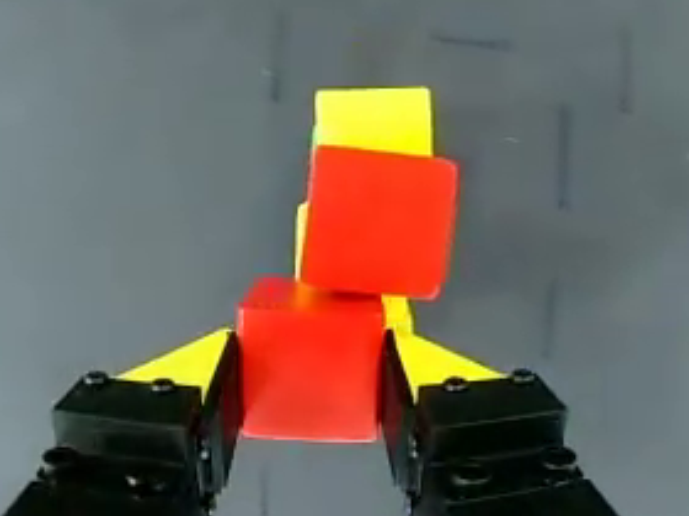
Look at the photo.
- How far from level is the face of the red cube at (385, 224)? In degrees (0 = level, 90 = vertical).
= 5°
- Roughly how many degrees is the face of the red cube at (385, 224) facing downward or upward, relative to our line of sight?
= down by 9°
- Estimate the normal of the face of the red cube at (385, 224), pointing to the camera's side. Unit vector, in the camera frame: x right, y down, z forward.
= [0.01, 0.22, -0.98]
